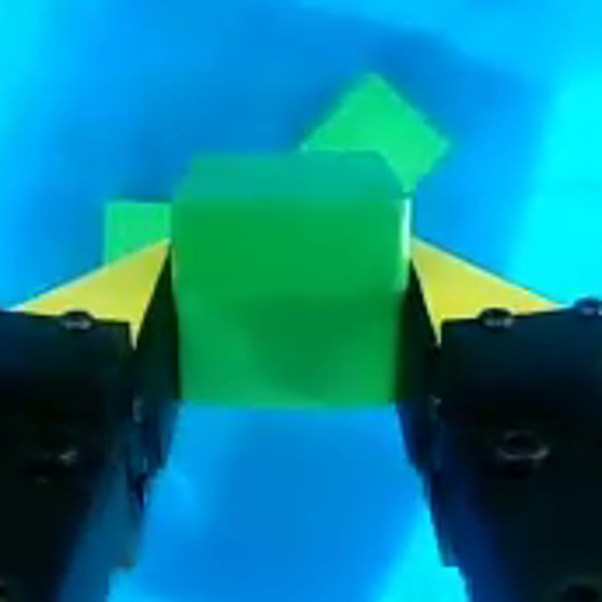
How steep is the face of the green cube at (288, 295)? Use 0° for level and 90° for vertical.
13 degrees
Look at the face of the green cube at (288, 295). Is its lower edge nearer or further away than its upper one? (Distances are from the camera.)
further away
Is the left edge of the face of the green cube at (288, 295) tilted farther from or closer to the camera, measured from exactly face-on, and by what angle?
2 degrees farther from the camera
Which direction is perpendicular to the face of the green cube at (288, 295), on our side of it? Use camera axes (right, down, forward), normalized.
(-0.01, 0.35, -0.94)
